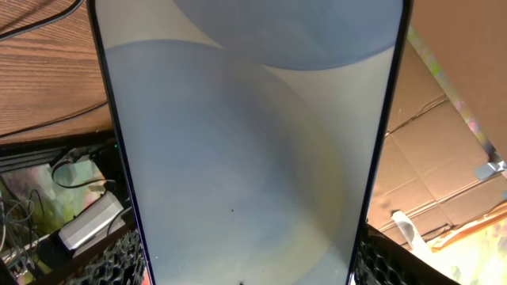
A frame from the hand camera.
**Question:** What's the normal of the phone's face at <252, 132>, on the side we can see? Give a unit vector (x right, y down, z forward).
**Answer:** [-0.06, 0.37, -0.93]

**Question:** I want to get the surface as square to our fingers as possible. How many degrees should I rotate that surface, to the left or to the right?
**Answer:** Turn it 3° right

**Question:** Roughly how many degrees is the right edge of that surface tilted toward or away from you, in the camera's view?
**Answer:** 4° toward

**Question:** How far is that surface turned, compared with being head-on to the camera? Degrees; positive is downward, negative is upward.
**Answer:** 20

